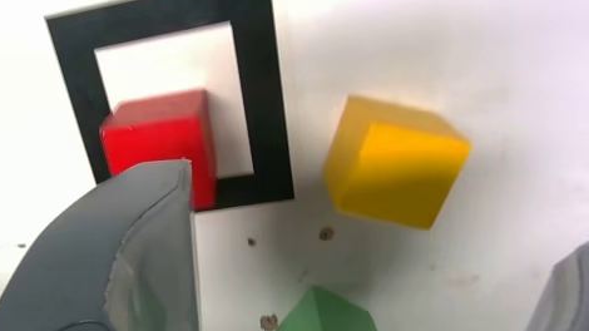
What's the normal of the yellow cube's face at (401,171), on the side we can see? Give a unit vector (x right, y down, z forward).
x=0.10, y=0.40, z=-0.91
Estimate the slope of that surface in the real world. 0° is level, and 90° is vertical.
1°.
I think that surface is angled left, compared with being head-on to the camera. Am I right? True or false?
False.
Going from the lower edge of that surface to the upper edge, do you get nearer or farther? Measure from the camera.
Nearer.
